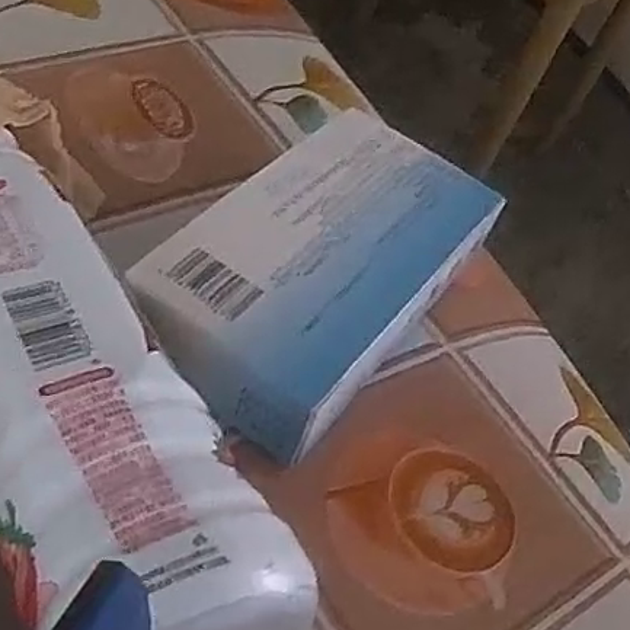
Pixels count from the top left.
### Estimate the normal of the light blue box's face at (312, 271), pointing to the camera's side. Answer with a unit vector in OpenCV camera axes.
[0.23, -0.63, -0.74]

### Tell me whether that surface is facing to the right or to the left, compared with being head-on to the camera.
Right.

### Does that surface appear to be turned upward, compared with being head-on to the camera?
Yep.

